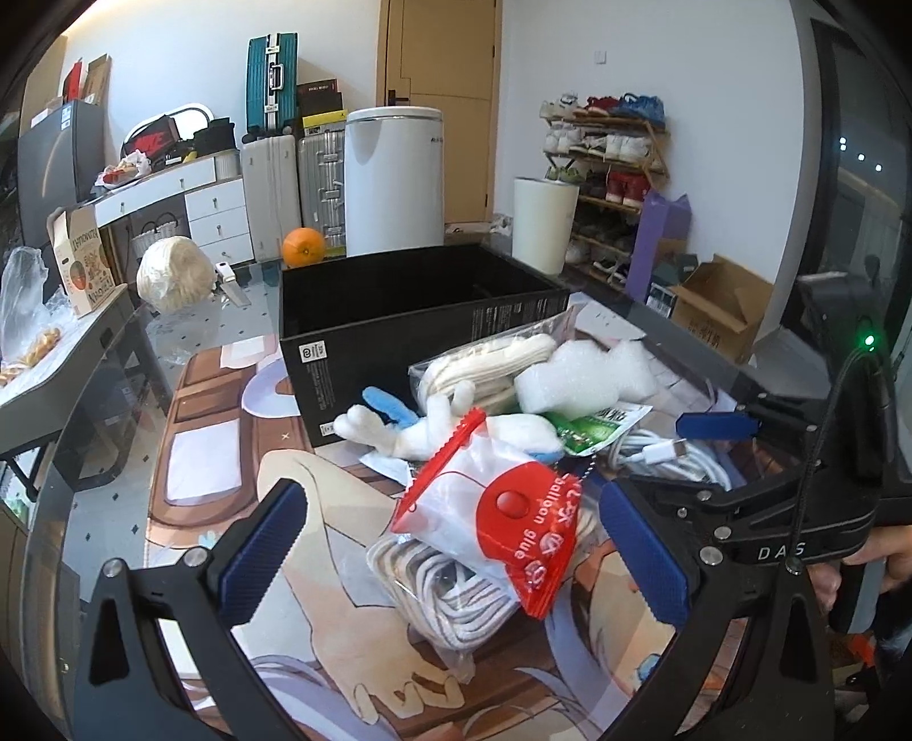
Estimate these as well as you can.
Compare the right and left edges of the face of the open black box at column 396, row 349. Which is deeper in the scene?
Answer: The right edge.
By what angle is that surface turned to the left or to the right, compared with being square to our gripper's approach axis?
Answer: To the right by 27°.
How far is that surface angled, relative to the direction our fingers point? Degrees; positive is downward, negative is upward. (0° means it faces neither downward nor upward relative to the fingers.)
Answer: 21
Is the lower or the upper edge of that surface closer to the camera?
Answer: The upper edge.
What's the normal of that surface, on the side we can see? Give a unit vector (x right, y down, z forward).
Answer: [0.44, 0.52, -0.73]
